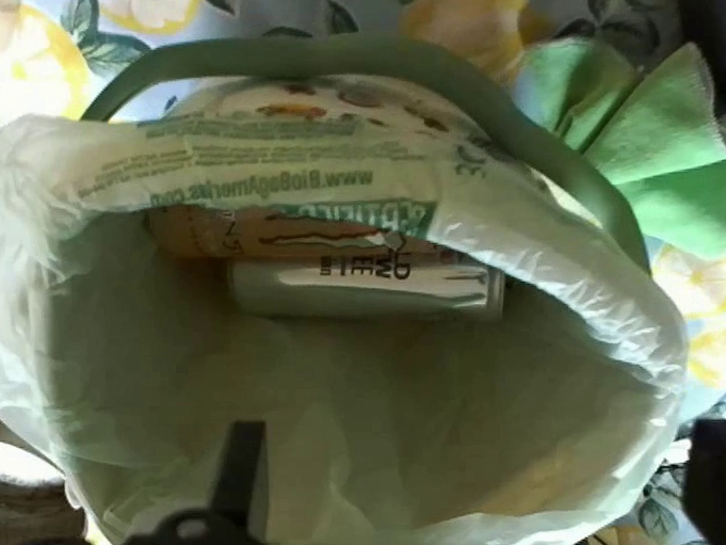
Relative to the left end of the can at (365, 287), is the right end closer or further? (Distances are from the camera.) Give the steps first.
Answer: Ends: right (504, 284); left (228, 289)
Axis, left to right (right, down, forward): x=0.97, y=-0.02, z=-0.25
Result: closer
